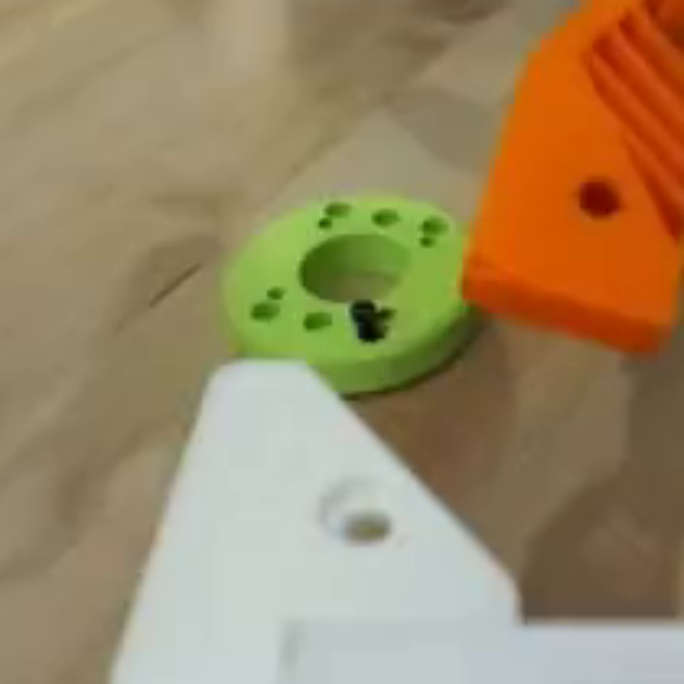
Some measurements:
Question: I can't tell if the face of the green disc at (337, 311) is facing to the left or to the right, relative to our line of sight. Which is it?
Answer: left

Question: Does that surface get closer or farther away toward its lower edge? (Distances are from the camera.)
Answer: closer

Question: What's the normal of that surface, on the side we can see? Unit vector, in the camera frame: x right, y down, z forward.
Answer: (-0.13, -0.72, -0.68)

